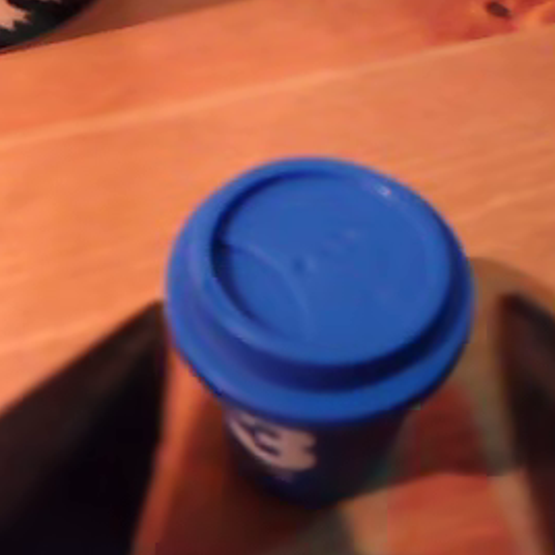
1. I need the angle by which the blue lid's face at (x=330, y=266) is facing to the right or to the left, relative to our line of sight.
Right by 3 deg.
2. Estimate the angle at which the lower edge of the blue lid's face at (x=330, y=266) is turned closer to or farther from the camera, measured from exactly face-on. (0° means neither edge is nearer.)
Closer by 35 deg.
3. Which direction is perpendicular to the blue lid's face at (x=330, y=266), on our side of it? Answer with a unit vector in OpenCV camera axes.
x=0.01, y=-0.56, z=-0.83
